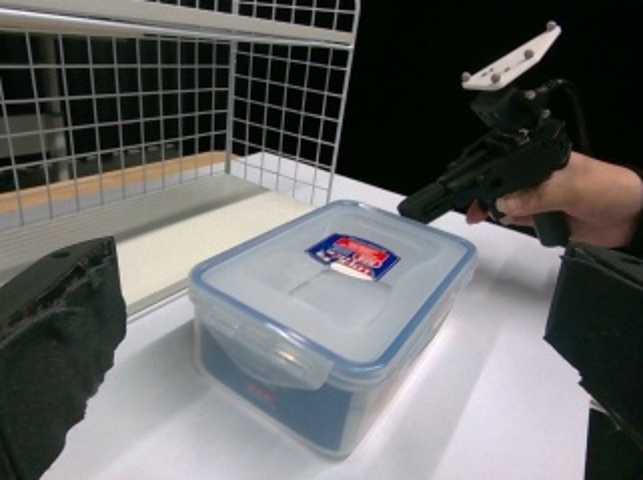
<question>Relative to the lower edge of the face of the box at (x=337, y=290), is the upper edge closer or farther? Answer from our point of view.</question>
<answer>farther</answer>
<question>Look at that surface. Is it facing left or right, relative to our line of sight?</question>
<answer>right</answer>
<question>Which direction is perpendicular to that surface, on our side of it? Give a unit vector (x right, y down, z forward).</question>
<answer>[0.15, -0.88, -0.44]</answer>
